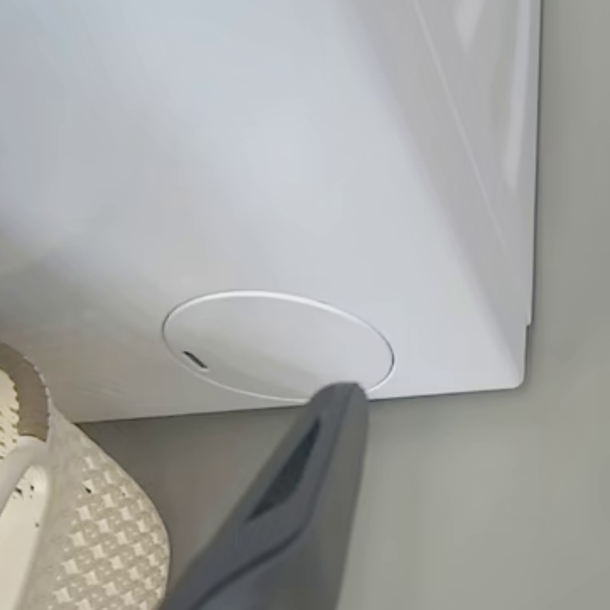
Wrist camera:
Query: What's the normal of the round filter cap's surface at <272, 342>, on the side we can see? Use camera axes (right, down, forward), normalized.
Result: (-0.17, 0.84, -0.51)
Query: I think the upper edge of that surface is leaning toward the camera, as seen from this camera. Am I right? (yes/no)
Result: yes
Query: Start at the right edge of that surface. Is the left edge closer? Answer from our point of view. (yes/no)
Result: no
